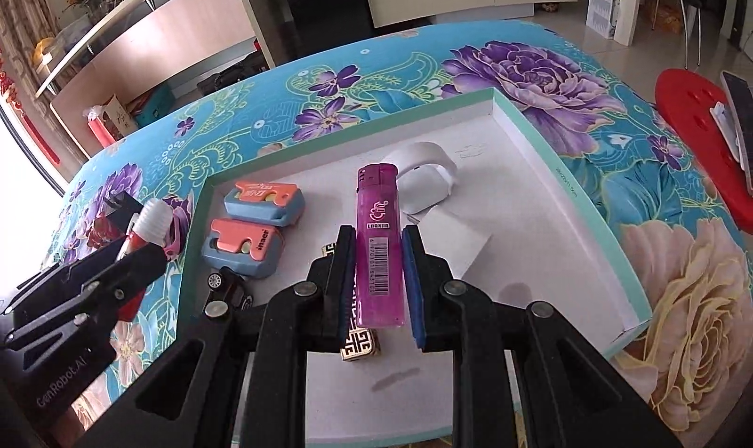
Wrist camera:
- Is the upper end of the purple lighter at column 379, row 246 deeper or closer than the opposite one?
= Deeper
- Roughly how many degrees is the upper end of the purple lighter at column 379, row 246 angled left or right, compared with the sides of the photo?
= 0 degrees
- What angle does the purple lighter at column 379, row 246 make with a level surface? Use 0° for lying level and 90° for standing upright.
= 1 degree
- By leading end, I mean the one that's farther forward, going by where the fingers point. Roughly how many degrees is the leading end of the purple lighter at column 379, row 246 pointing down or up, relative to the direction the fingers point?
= 34 degrees up
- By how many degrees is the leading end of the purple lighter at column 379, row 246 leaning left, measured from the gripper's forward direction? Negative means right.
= 0
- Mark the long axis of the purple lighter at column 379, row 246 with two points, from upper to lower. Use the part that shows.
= column 378, row 163 and column 379, row 328
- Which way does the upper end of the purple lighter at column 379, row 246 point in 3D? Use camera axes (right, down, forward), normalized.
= [0.00, -0.88, 0.48]
